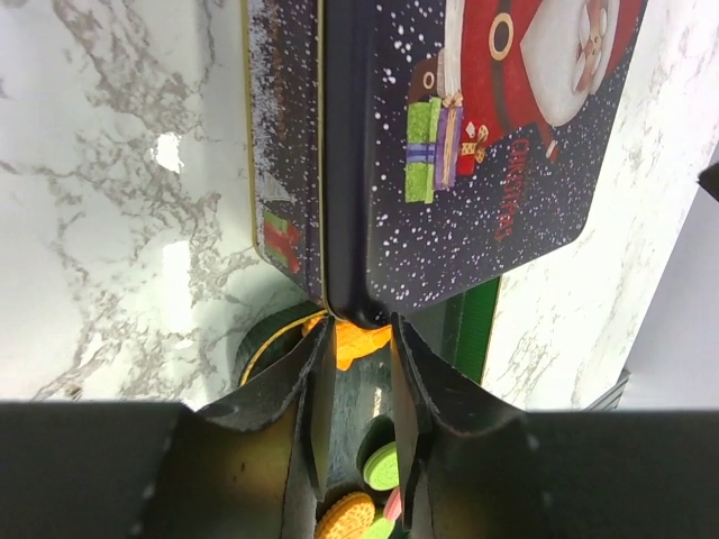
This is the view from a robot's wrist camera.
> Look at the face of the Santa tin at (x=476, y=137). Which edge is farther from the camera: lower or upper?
Lower.
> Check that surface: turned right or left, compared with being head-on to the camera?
Right.
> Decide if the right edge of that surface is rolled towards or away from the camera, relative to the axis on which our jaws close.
Away.
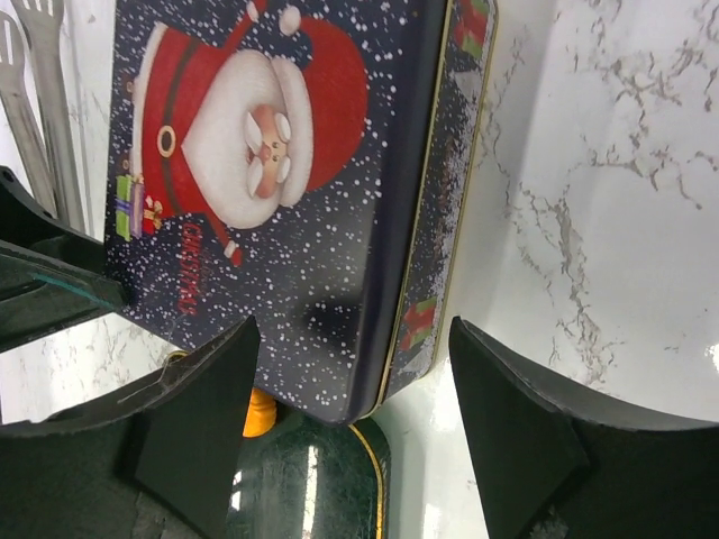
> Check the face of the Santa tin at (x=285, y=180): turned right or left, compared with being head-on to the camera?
Left.
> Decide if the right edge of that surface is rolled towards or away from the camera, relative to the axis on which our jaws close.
Towards.
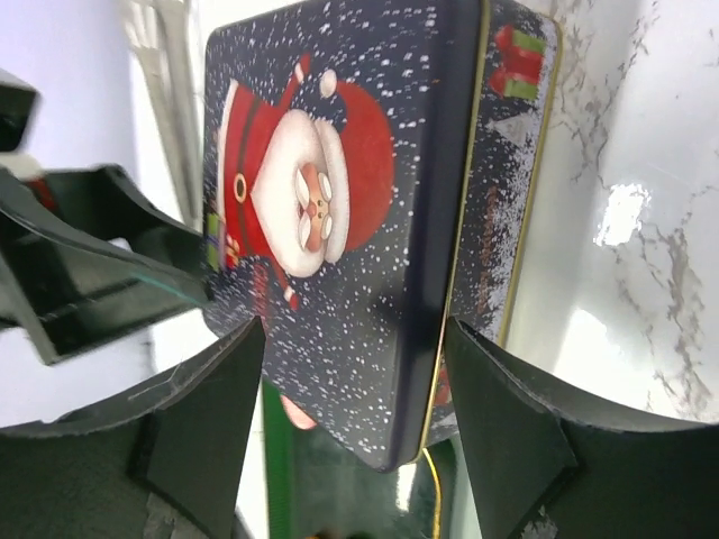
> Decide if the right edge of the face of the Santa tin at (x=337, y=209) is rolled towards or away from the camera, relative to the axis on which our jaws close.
Towards.
